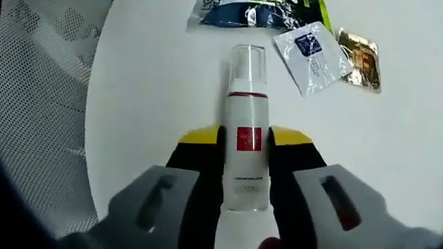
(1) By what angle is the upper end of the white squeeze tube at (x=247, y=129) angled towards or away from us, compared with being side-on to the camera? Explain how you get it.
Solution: Ends: upper (x=249, y=45); lower (x=245, y=211)
Axis, lower to upper (right, down, forward): [0.07, -1.00, 0.07]
Result: away by 3 degrees
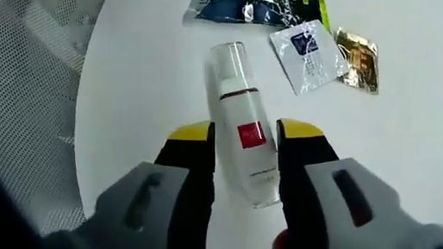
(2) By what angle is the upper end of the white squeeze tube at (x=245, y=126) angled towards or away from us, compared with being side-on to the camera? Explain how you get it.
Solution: Ends: upper (x=226, y=43); lower (x=266, y=206)
Axis, lower to upper (right, down, forward): [-0.19, -0.98, 0.12]
Result: away by 6 degrees
